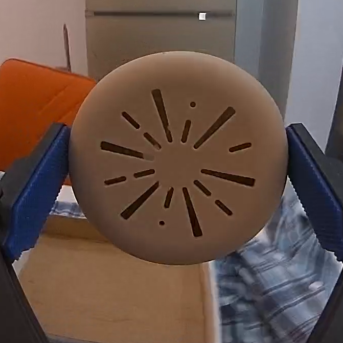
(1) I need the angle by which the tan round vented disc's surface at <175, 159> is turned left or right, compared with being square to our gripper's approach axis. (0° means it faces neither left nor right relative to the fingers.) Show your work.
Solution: Normal (right, down, forward): x=-0.05, y=0.17, z=-0.98
Fingers: x=0.01, y=-0.62, z=0.78
Result: Left by 3 degrees.
